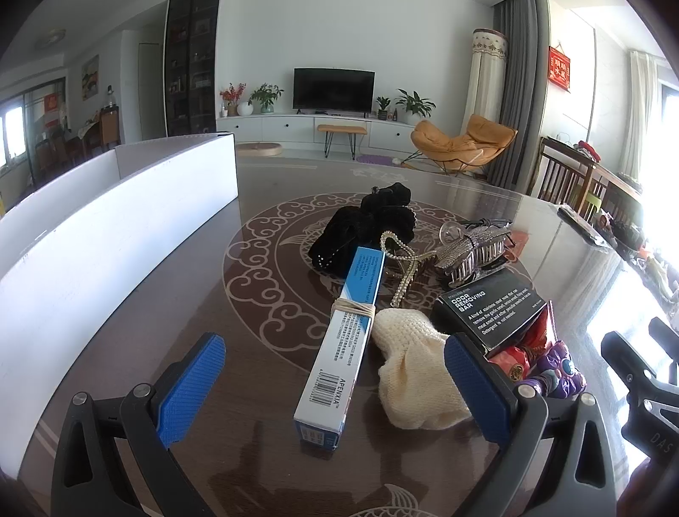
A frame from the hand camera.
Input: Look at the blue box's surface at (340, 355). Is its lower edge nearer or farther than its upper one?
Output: nearer
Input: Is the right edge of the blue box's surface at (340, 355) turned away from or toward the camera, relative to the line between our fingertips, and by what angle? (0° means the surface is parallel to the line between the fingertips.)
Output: 2° away from the camera
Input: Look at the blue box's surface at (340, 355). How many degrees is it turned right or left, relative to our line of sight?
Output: 5° right
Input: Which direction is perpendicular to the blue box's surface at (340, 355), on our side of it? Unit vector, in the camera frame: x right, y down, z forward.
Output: (0.06, -0.80, -0.60)
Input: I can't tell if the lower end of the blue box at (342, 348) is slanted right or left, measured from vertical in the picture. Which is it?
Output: left
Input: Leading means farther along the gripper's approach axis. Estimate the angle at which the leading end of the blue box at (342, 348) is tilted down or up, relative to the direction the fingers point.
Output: 22° up
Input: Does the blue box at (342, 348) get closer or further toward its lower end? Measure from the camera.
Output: closer
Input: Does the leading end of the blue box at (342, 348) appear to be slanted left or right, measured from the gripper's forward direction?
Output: right
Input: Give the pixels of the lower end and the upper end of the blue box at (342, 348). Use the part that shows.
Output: (311, 446) and (370, 248)
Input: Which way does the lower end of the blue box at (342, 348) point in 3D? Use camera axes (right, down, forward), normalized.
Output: (-0.24, 0.58, -0.78)
